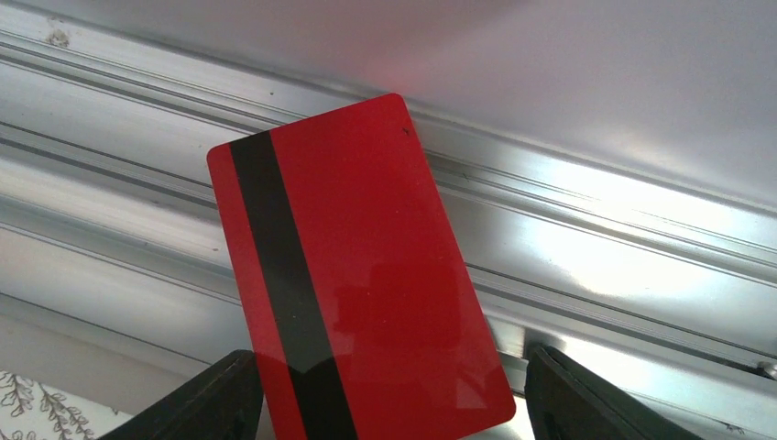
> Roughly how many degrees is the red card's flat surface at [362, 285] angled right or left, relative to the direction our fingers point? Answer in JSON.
{"direction": "right", "degrees": 2}
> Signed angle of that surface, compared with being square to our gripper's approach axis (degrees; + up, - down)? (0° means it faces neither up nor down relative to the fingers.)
39
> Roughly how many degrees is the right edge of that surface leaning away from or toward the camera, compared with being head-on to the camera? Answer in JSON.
{"direction": "toward", "degrees": 4}
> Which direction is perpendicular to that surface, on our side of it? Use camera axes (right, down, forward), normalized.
x=-0.01, y=-0.24, z=-0.97
